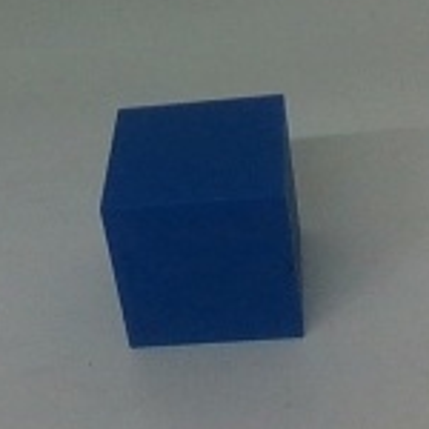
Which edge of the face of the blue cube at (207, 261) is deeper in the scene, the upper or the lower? Lower
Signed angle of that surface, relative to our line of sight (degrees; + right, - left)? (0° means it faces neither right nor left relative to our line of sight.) -1
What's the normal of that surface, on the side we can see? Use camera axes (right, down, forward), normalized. x=-0.01, y=0.73, z=-0.68
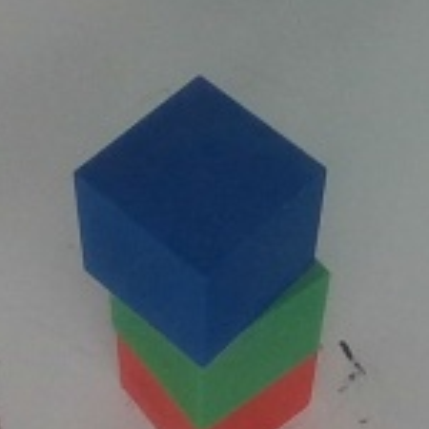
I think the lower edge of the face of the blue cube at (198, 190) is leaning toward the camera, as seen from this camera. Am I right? Yes
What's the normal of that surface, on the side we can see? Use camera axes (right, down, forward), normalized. x=-0.02, y=-0.48, z=-0.88
